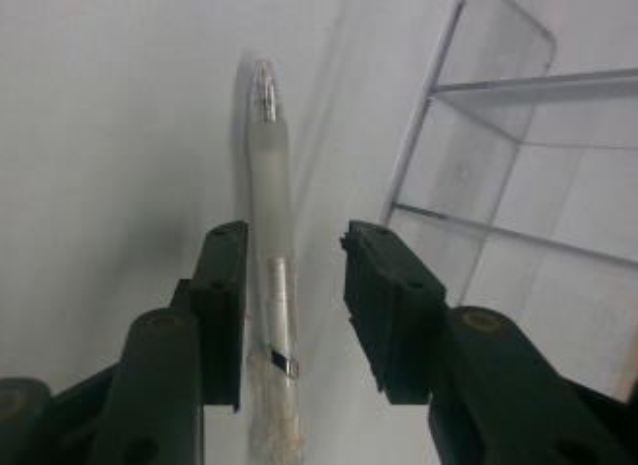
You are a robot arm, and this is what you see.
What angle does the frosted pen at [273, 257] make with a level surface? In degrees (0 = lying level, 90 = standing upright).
0 degrees.
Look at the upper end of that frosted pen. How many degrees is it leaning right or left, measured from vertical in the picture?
Left by 2 degrees.
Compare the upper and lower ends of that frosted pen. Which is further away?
The lower end.
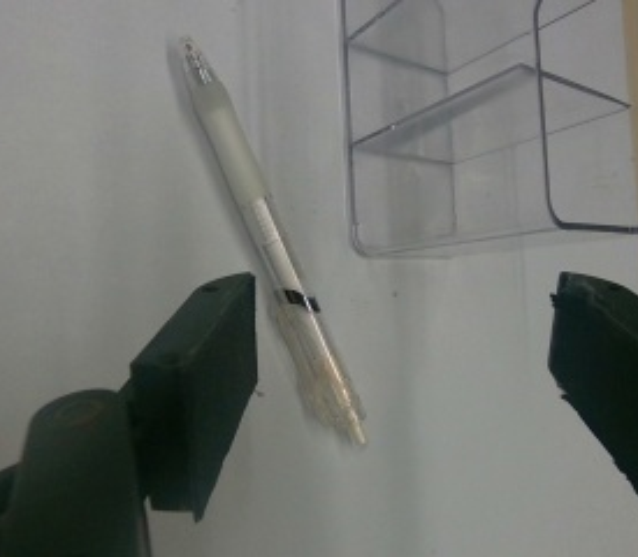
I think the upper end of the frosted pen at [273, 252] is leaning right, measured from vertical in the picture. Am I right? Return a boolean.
False
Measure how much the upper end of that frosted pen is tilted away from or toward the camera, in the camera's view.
Toward the camera by 8 degrees.
